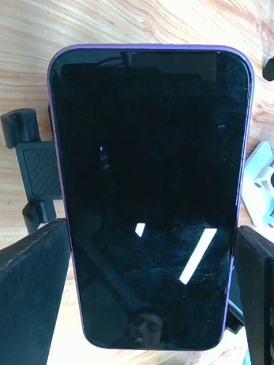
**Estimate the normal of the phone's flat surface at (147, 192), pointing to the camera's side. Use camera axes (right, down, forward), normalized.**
(-0.08, 0.43, -0.90)

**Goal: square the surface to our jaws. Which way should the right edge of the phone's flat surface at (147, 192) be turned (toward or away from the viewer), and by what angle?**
0 deg

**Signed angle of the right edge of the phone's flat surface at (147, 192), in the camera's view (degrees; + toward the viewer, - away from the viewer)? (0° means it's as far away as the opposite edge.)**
3

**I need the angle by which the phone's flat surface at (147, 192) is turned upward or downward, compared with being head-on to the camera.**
down by 28 deg

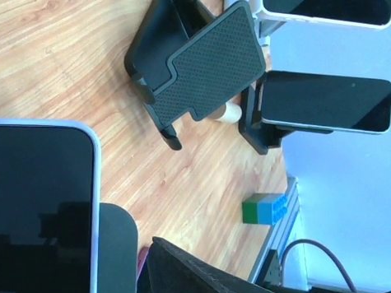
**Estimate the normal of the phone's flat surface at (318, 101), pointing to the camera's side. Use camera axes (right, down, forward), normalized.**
(0.17, -0.32, -0.93)

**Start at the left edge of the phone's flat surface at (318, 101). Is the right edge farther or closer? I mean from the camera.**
farther

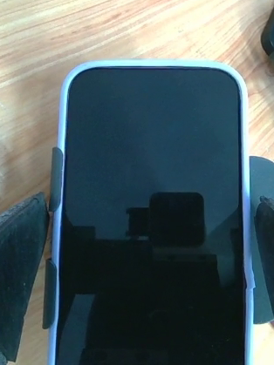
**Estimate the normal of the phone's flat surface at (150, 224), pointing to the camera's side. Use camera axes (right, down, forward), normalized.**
(-0.02, -0.07, -1.00)

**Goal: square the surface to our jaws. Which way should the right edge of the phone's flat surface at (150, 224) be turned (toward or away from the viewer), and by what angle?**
turn it toward the viewer by 1 deg

